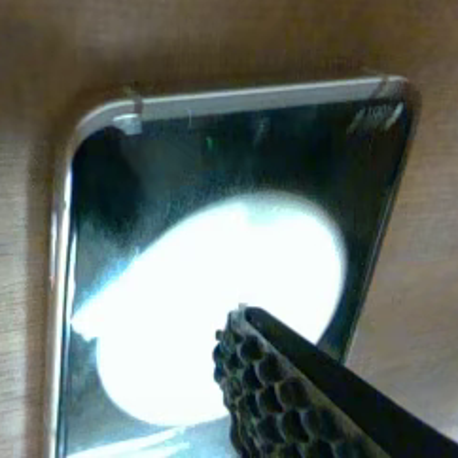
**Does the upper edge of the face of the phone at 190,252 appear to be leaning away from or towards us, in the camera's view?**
towards us

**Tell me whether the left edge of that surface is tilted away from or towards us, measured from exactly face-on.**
towards us

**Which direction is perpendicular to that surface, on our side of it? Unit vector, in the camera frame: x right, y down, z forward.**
x=0.51, y=0.51, z=-0.69

